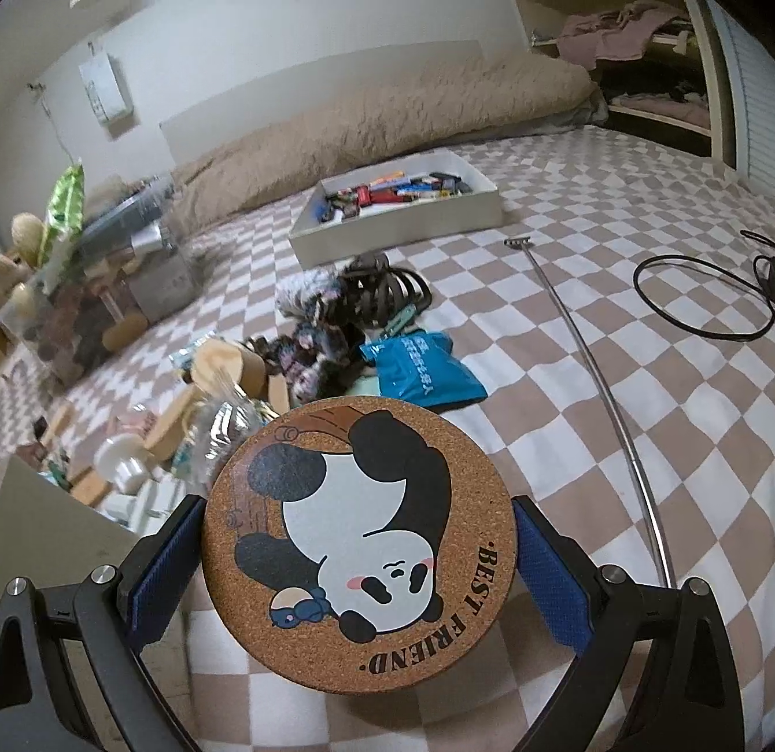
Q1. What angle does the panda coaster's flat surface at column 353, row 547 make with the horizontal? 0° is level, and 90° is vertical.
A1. 19 degrees.

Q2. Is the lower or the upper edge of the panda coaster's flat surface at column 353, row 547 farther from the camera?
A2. Upper.

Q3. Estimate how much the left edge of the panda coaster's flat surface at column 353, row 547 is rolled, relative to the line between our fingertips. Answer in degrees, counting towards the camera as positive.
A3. -2

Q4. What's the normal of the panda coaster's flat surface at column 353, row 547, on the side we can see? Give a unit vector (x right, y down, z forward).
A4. (0.03, -0.60, -0.80)

